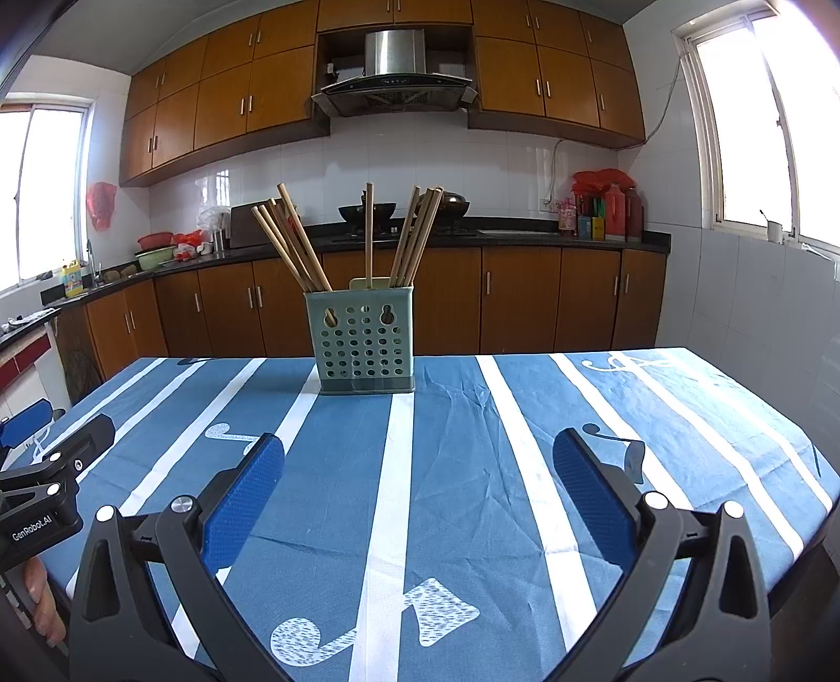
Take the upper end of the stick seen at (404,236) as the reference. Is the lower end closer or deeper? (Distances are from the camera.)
Deeper.
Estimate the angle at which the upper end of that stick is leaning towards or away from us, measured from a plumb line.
Towards by 22 degrees.
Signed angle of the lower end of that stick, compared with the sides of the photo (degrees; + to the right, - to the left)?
-15
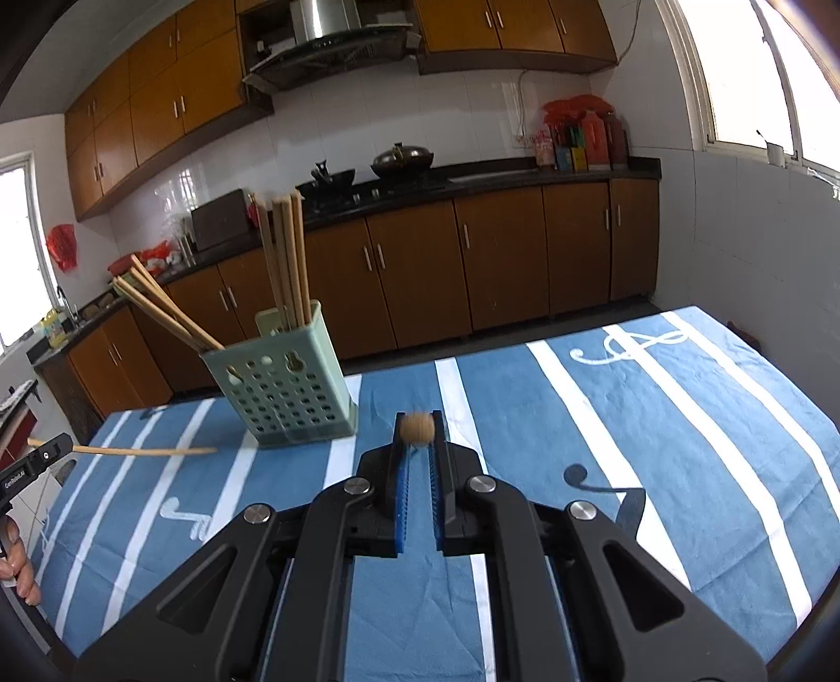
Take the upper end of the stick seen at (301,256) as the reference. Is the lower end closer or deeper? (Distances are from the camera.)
Deeper.
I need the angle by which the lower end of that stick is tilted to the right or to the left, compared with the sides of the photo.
Right by 5 degrees.
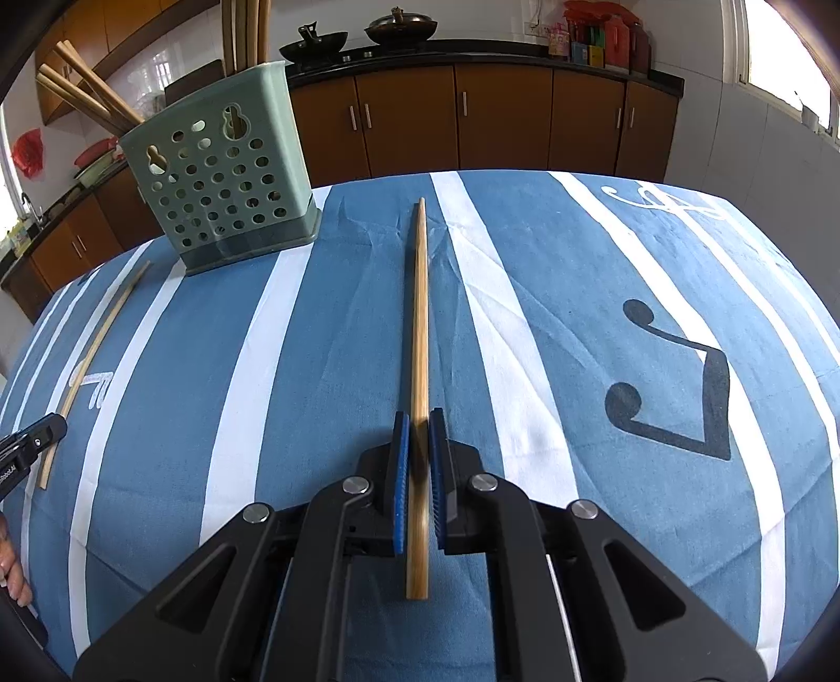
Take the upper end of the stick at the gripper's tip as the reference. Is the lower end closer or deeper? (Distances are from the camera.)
Closer.
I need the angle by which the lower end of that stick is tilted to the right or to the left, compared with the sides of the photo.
Left by 1 degree.
